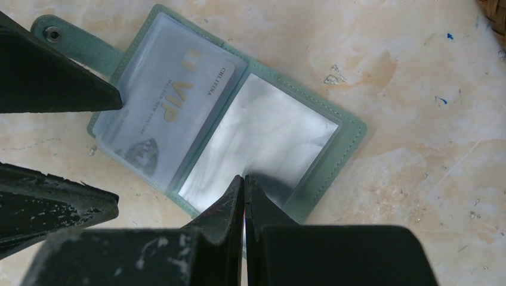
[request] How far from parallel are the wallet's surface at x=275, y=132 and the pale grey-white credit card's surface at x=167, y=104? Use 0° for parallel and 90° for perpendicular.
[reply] 6°
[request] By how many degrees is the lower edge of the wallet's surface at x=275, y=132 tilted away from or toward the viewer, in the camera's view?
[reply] toward by 3°
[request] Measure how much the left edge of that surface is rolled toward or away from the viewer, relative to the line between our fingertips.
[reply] away by 6°
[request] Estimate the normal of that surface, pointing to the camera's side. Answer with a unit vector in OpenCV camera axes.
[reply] (-0.10, -0.02, -0.99)
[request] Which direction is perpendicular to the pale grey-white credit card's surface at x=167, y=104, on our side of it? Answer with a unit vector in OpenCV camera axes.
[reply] (-0.20, -0.02, -0.98)
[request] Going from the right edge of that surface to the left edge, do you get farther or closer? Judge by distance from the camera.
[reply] farther
